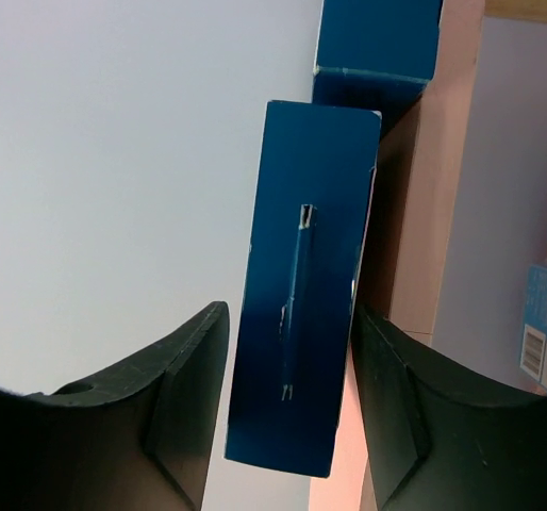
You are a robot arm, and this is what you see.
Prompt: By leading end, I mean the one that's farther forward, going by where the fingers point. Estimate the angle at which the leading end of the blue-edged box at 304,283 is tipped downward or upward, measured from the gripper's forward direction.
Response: Up by 43°.

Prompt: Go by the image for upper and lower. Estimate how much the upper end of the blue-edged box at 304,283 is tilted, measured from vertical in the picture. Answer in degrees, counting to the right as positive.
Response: 9

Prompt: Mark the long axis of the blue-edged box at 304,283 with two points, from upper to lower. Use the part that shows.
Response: 332,106 and 274,469

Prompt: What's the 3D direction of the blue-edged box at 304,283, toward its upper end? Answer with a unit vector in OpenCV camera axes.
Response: x=0.15, y=-0.99, z=-0.06

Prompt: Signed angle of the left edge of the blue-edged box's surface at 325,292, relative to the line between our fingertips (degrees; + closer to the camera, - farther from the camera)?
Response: -3

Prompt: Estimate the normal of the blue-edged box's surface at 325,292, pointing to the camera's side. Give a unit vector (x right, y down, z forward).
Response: x=-0.09, y=0.05, z=-0.99

